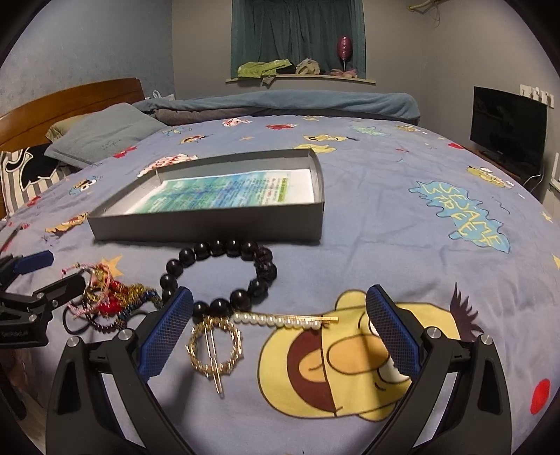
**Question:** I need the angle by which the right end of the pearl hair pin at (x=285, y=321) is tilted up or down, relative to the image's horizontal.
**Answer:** down by 4 degrees

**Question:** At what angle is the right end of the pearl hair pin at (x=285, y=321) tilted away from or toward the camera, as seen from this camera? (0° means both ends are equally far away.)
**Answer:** toward by 5 degrees

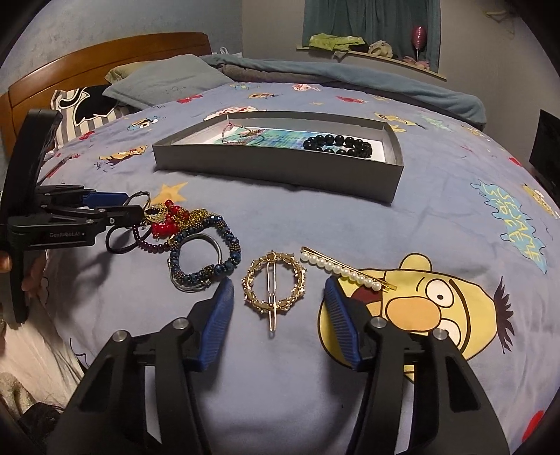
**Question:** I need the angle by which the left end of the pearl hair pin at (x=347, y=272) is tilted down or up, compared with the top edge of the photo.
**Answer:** up by 23 degrees

